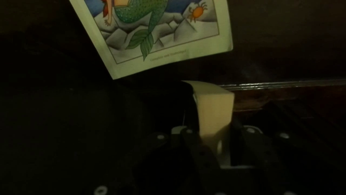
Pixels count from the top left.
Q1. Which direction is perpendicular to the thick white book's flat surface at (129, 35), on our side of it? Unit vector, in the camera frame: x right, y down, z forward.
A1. [-0.09, 0.50, -0.86]

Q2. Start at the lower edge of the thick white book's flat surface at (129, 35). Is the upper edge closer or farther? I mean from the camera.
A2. Closer

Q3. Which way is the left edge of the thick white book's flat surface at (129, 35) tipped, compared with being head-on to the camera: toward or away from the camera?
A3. Away from the camera

